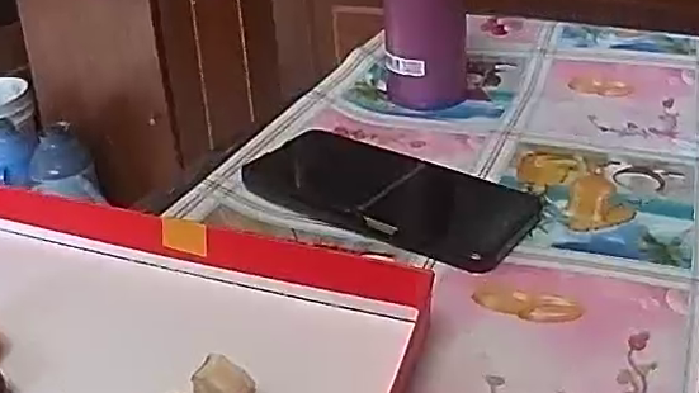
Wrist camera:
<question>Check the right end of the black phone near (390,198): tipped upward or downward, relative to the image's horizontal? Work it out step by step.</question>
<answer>Ends: right (531,247); left (248,150)
Result: down</answer>
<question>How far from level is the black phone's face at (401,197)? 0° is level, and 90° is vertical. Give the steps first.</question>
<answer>Normal (right, down, forward): [-0.02, -0.86, -0.51]
Up: [-0.01, -0.87, -0.49]
Result: 1°</answer>
